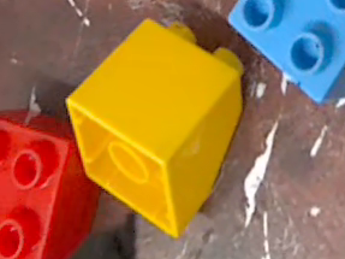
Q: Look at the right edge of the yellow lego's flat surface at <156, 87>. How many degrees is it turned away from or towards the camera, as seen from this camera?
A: Towards by 10°.
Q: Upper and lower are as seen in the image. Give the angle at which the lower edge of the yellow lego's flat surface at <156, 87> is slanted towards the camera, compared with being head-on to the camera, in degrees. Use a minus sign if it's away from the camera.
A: 37
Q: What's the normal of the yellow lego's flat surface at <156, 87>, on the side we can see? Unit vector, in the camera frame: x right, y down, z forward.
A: (-0.12, -0.55, -0.82)
